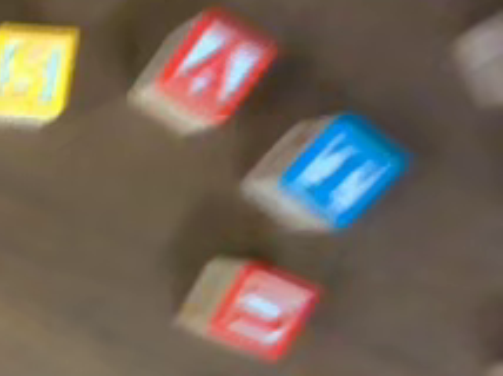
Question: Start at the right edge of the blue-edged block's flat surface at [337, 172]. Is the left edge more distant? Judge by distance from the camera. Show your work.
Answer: Normal (right, down, forward): [0.40, 0.03, -0.91]
Result: nope

